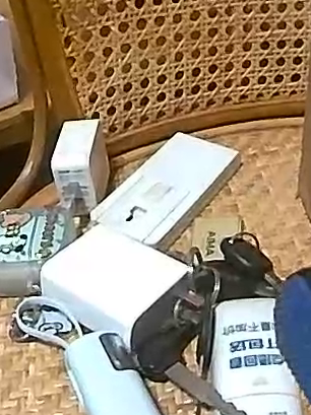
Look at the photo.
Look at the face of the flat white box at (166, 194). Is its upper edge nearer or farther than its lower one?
farther
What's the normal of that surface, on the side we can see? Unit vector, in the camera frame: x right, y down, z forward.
(0.00, -0.75, -0.66)
